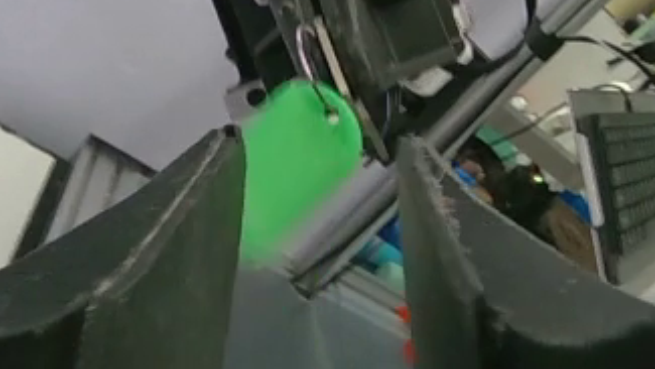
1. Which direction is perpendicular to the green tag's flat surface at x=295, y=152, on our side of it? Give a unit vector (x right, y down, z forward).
[-0.27, -0.03, -0.96]
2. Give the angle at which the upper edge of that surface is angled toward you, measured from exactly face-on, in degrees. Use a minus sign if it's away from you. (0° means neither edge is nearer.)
-4
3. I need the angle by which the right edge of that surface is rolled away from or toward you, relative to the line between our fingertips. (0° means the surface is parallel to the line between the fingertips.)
14 deg toward me.
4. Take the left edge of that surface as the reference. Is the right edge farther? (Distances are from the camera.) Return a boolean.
False
